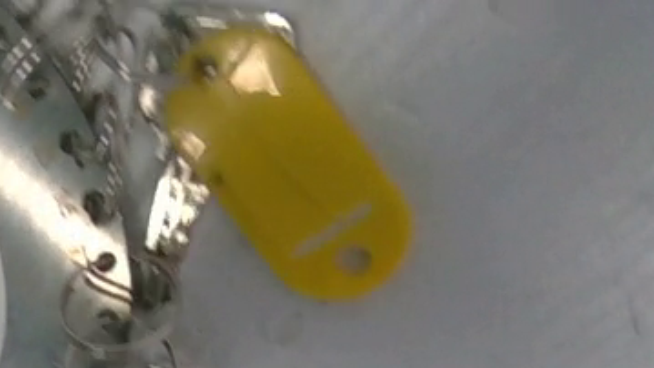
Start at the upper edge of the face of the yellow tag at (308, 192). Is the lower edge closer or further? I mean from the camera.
Further.

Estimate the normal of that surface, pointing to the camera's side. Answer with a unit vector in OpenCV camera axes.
[-0.10, 0.23, -0.97]

